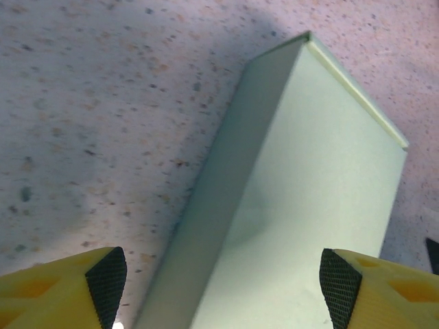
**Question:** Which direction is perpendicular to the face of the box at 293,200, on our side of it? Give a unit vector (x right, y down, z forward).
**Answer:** (0.50, 0.03, -0.87)

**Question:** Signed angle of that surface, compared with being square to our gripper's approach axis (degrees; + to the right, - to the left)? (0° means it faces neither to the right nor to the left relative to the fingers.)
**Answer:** 34

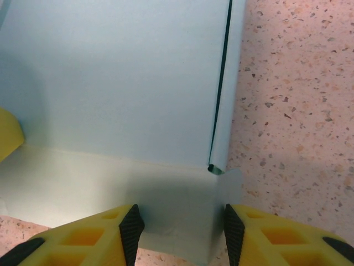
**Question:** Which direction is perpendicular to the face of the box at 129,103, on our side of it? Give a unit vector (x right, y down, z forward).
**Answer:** (-0.22, -0.20, -0.95)

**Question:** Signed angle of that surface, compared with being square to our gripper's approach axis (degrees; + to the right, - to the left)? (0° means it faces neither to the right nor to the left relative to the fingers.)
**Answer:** -14

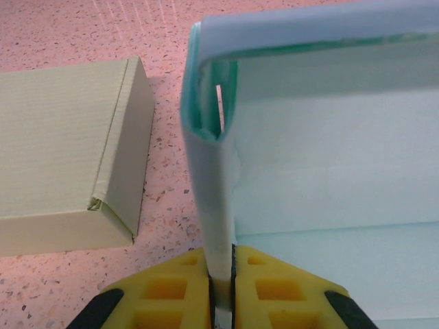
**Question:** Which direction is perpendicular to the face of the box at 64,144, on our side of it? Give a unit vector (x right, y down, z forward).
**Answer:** (-0.09, -0.57, -0.82)

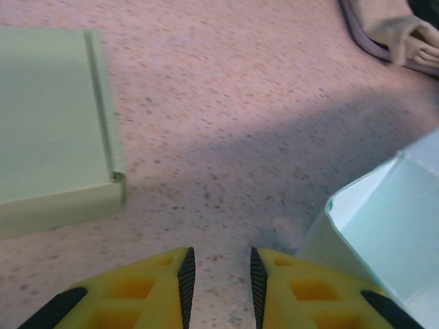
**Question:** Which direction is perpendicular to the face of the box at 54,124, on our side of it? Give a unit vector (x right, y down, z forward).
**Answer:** (0.29, -0.47, -0.84)

